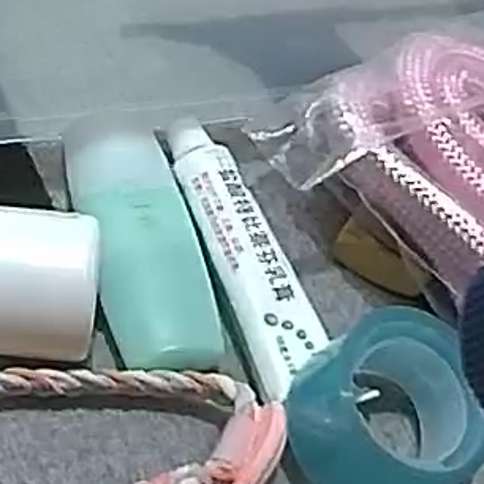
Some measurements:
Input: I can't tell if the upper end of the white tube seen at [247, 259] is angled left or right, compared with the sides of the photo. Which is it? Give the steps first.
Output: Ends: upper [185, 124]; lower [307, 394]
Result: Left
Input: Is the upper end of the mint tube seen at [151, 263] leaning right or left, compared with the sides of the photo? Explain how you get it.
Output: Ends: upper [113, 132]; lower [188, 394]
Result: Left
